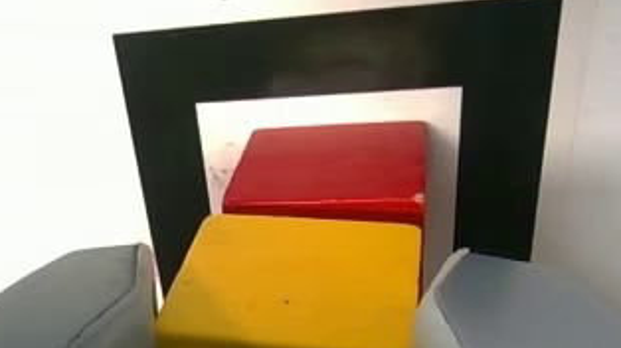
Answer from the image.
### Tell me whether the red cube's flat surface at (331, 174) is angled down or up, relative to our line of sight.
up

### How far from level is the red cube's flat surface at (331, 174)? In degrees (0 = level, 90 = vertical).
90°

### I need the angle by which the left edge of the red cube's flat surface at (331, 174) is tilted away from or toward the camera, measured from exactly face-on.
away by 7°

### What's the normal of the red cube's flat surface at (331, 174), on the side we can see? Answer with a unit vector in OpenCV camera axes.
[-0.07, -0.90, -0.43]

